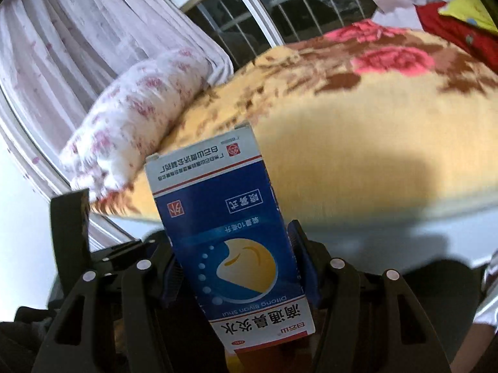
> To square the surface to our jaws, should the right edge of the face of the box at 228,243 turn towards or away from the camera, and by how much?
Turn it towards the camera by 1 deg
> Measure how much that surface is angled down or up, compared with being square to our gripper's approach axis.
Up by 17 deg
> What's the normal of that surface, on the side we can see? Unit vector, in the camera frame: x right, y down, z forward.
x=0.06, y=0.01, z=-1.00
